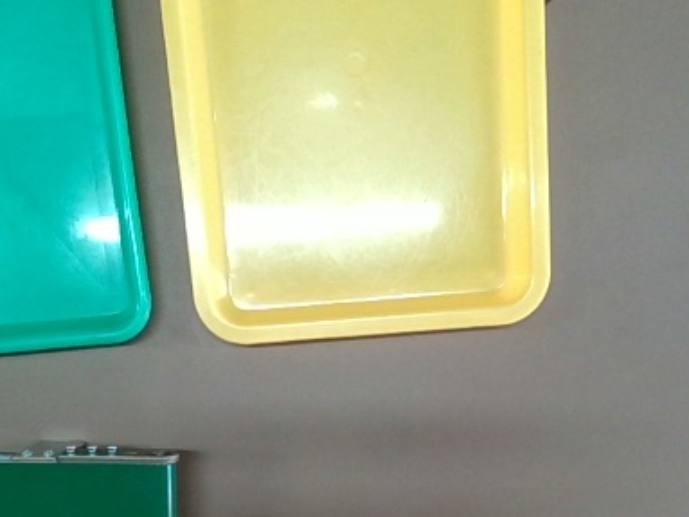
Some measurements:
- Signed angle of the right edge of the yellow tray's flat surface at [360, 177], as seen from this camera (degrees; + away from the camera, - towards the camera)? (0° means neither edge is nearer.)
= 3
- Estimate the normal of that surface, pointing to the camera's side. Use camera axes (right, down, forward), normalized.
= (0.04, -0.06, -1.00)
